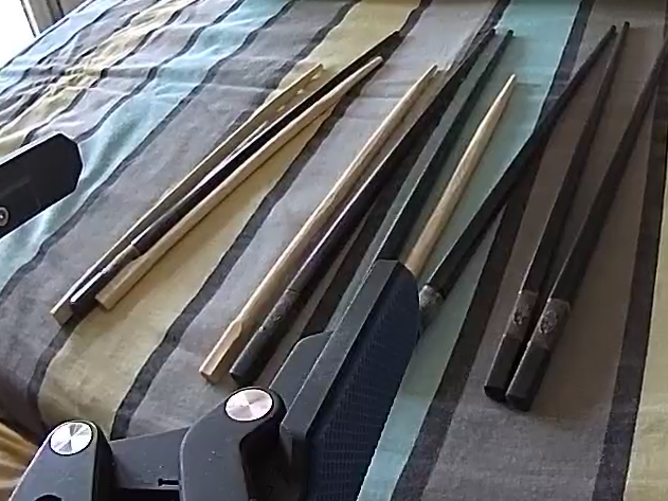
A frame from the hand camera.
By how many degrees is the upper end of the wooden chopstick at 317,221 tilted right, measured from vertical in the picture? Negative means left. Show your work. Ends: upper 436,68; lower 206,379
Result: 36
